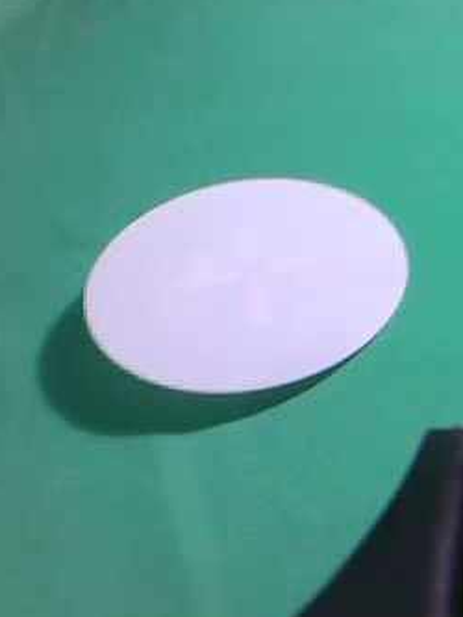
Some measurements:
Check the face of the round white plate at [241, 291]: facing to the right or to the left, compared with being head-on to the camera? left
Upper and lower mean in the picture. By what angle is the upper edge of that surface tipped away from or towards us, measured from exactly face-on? 47° away
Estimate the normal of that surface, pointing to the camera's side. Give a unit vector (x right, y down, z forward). [-0.19, -0.71, -0.68]
